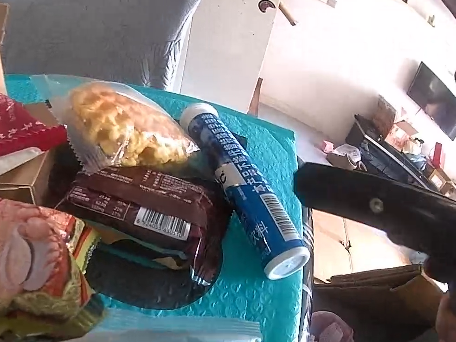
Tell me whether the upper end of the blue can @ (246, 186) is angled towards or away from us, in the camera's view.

away

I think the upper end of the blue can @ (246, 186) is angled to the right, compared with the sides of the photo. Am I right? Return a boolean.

false

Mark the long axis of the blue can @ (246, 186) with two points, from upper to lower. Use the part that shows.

(189, 105) and (292, 274)

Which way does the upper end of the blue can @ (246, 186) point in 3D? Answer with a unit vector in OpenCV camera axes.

(-0.40, -0.66, 0.64)

